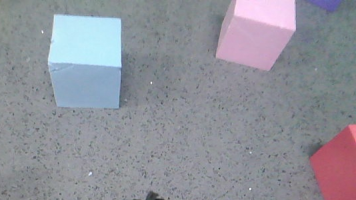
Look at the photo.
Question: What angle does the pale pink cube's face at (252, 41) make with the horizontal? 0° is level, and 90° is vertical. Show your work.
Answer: Normal (right, down, forward): x=-0.19, y=0.75, z=-0.64
Up: x=0.20, y=-0.62, z=-0.76
Result: 89°

